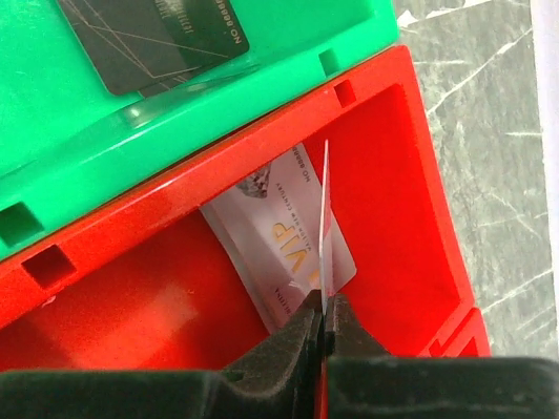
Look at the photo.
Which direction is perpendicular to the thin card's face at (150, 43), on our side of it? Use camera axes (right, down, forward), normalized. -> x=0.52, y=0.05, z=-0.85
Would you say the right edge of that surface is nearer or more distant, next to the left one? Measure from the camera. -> More distant.
